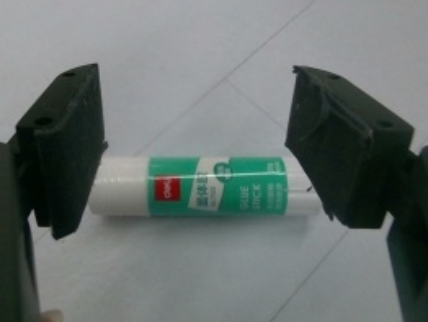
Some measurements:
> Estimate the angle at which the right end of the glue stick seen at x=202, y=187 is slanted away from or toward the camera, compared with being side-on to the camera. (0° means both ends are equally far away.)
1 degree away from the camera.
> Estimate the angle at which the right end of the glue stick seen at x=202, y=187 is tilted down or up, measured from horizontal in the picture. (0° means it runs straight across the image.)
1 degree down.
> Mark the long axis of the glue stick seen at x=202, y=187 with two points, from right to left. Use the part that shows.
x=320, y=188 and x=89, y=186
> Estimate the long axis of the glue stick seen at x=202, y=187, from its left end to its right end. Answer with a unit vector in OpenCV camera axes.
x=1.00, y=0.00, z=0.04
